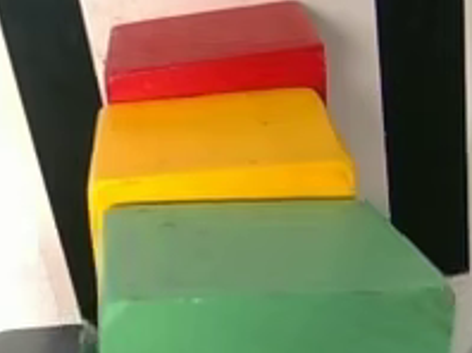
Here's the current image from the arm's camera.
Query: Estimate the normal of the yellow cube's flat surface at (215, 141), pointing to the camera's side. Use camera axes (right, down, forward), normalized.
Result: [-0.03, -0.93, -0.37]
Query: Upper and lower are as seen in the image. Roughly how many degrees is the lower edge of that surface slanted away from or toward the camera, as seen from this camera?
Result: 71 degrees toward the camera
